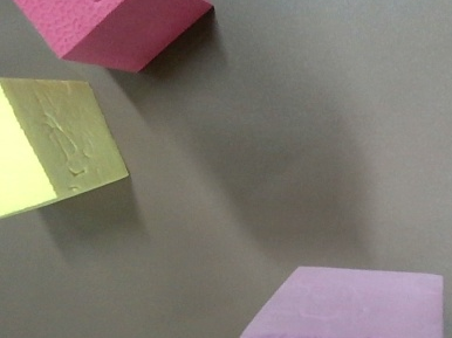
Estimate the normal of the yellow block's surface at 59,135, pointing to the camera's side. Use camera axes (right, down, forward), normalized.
x=0.87, y=-0.32, z=-0.39

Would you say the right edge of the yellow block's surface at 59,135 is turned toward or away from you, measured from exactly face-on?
Away from me.

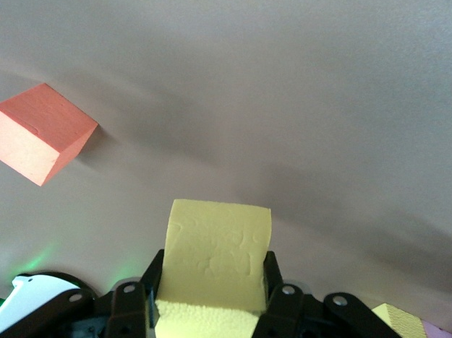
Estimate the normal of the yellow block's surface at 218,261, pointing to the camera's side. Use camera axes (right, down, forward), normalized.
x=0.00, y=-0.73, z=-0.69

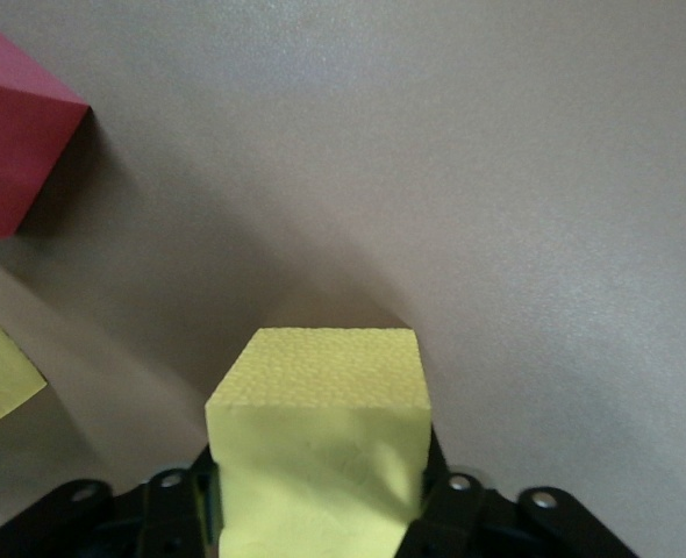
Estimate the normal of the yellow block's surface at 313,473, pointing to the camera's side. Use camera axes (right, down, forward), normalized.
x=-0.06, y=0.24, z=-0.97

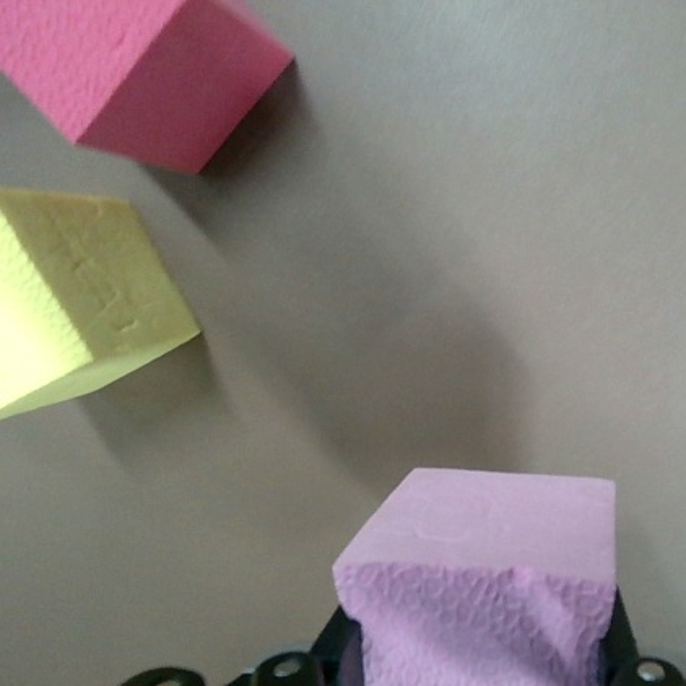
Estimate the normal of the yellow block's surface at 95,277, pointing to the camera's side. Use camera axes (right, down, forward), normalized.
x=0.82, y=-0.43, z=-0.38

